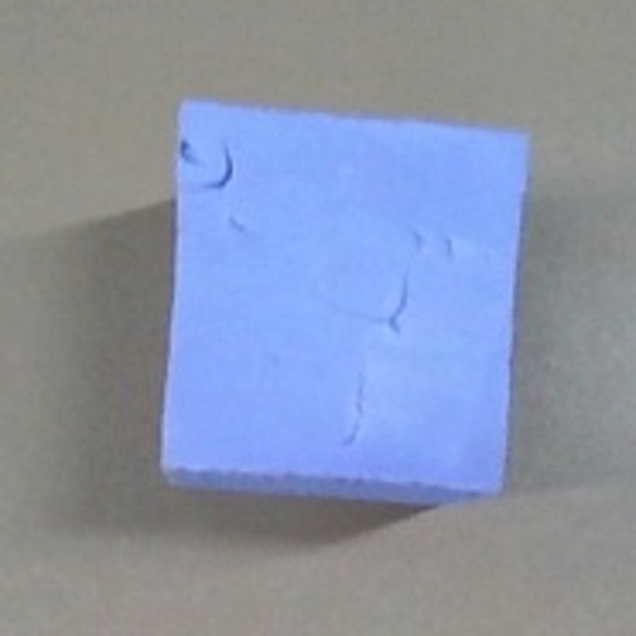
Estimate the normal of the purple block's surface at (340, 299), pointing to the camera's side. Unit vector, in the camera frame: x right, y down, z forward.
(0.08, -0.20, -0.98)
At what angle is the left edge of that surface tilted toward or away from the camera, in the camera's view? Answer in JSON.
{"direction": "toward", "degrees": 6}
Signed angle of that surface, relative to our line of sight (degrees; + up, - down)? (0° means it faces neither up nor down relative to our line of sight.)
12
